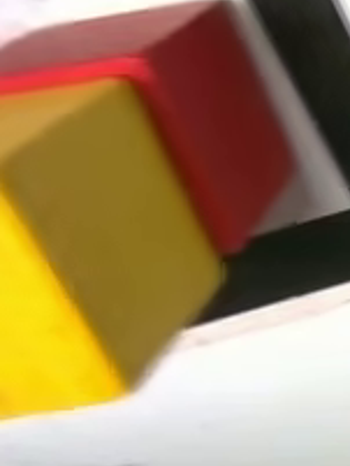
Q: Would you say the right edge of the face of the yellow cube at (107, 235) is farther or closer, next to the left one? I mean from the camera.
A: Farther
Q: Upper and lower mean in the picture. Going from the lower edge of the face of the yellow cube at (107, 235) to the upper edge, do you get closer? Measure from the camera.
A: No
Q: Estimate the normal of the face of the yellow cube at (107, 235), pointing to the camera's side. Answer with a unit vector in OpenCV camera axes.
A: [0.83, -0.17, -0.53]
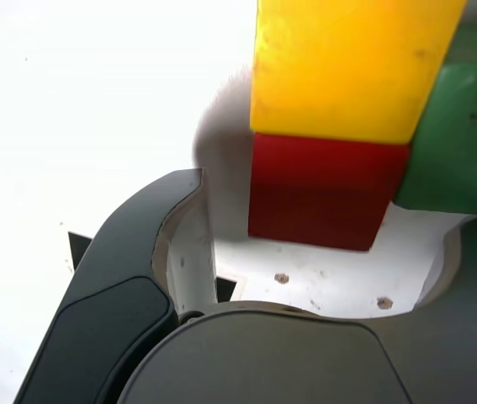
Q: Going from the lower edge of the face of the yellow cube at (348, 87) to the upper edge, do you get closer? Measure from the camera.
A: Yes
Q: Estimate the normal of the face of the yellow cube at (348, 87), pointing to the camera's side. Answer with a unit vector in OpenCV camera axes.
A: [-0.14, 0.60, -0.79]
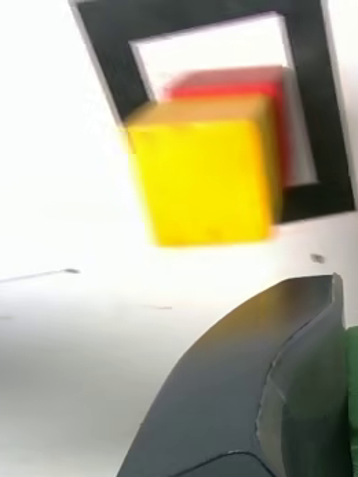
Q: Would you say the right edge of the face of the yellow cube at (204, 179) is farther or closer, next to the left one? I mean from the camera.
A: Closer
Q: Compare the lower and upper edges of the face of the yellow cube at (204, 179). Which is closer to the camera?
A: Upper
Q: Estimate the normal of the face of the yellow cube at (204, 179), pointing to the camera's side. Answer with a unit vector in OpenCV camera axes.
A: [-0.25, 0.40, -0.88]
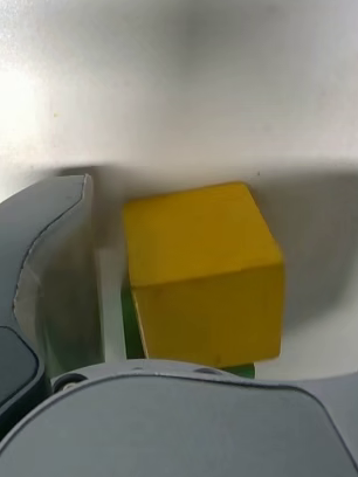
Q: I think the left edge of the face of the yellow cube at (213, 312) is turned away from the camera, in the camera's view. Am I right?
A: No
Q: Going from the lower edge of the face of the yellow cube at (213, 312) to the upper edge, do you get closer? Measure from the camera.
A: Yes
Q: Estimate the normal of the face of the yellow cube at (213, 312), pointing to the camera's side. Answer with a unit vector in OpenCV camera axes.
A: [0.19, 0.47, -0.86]
